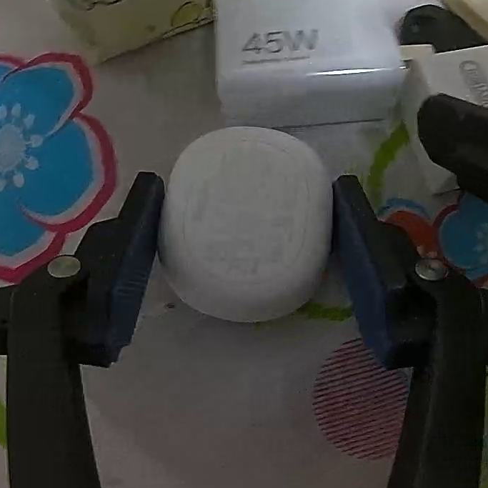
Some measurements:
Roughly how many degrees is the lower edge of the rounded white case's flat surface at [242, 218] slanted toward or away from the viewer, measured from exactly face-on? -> 18° toward
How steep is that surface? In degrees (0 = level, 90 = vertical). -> 0°
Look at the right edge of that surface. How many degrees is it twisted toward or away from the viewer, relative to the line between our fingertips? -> 3° toward
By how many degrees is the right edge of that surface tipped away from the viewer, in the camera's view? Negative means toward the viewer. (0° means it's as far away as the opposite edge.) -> -3
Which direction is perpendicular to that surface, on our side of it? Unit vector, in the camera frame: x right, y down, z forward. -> [-0.04, -0.26, -0.97]
